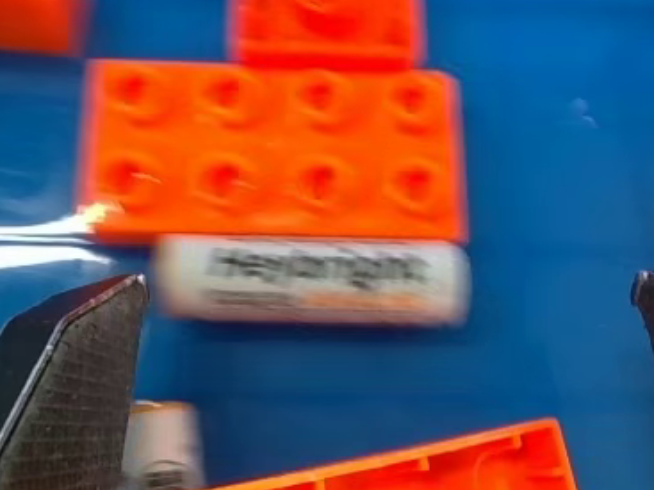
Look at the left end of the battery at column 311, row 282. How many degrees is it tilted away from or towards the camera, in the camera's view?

5° towards

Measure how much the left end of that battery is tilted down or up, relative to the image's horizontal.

3° up

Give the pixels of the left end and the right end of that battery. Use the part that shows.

column 155, row 274 and column 469, row 289

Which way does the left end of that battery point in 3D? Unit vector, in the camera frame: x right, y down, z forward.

(-0.99, -0.05, -0.10)

